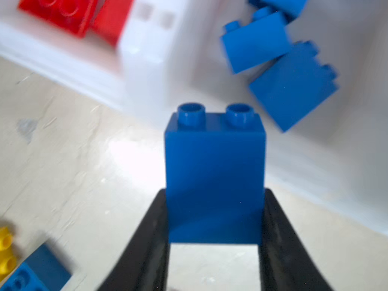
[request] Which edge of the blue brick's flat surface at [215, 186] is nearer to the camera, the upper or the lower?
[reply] the upper edge
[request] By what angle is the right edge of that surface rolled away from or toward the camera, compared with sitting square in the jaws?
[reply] toward the camera by 1°
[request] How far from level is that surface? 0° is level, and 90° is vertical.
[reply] 10°
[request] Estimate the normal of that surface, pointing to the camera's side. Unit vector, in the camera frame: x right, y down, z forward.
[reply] x=-0.09, y=0.43, z=-0.90
